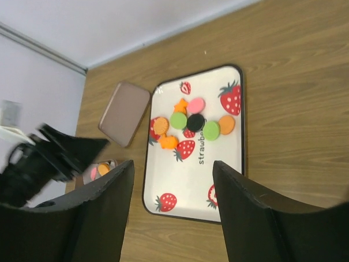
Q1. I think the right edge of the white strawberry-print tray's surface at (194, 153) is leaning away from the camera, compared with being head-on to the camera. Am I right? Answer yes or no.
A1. no

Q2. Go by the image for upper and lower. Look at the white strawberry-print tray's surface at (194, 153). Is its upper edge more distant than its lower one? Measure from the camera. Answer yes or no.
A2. yes

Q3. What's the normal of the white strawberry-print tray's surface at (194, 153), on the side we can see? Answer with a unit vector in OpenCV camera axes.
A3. (-0.57, -0.22, -0.79)

